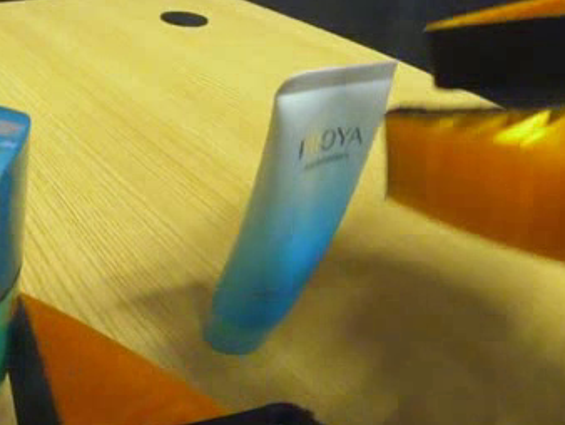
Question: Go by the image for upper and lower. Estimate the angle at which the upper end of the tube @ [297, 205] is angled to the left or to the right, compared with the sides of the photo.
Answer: Right by 22 deg.

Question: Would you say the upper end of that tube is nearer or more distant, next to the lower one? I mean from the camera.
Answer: Nearer.

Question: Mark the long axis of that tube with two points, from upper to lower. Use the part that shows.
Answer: [344, 50] and [223, 352]

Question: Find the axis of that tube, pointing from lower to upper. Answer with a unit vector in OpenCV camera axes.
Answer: x=0.25, y=-0.76, z=-0.60

